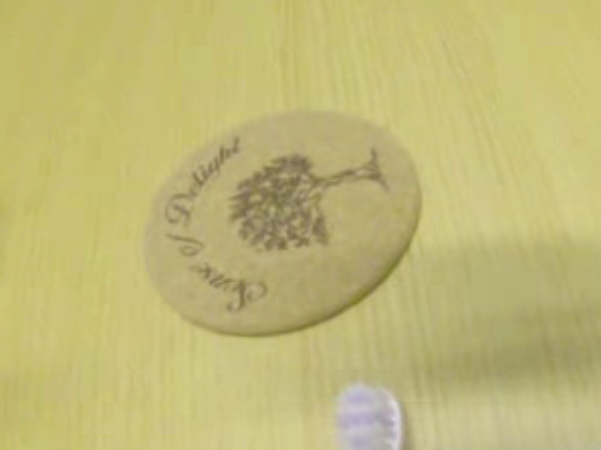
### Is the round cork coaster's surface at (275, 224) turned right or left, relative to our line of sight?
left

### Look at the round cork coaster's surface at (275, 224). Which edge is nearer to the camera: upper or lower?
lower

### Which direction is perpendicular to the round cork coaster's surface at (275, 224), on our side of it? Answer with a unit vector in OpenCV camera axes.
[-0.27, -0.58, -0.77]

